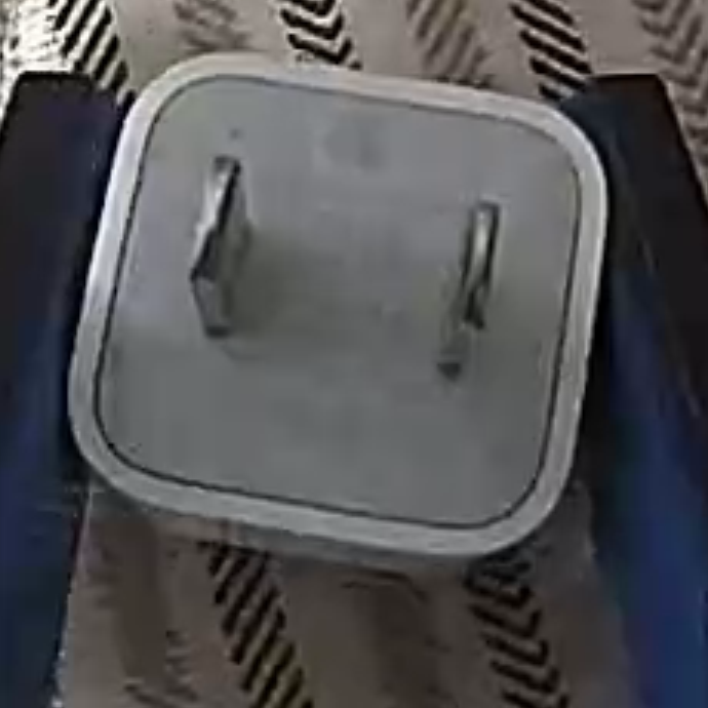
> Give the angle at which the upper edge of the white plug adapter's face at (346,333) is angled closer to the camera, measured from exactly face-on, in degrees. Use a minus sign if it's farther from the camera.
-5
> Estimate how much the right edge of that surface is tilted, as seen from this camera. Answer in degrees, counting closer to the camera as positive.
-1
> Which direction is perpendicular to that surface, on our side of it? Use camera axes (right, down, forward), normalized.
x=0.02, y=-0.07, z=-1.00
